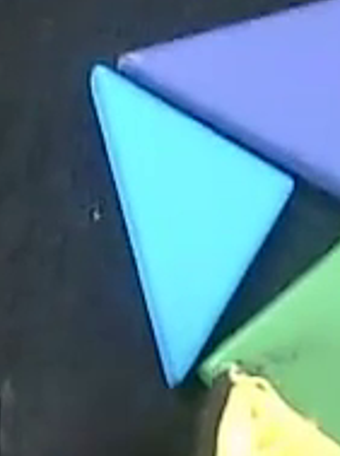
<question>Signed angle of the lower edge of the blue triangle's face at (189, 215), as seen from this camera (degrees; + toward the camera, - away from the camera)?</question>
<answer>10</answer>
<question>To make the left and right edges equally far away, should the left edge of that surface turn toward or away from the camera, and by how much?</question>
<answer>turn it away from the camera by 5°</answer>
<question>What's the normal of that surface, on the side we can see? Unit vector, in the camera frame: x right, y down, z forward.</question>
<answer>(0.06, -0.17, -0.98)</answer>
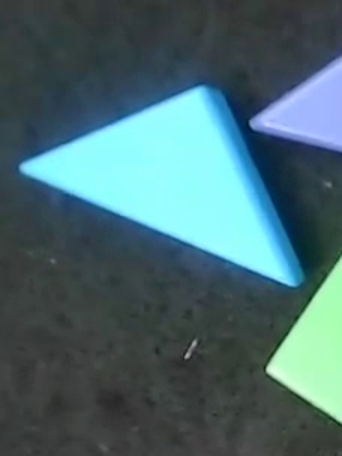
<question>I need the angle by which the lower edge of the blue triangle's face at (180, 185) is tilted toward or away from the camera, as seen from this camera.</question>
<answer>away from the camera by 6°</answer>
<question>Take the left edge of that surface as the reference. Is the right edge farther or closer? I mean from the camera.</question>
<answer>closer</answer>
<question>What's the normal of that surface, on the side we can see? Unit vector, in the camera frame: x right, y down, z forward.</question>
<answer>(-0.39, 0.15, -0.91)</answer>
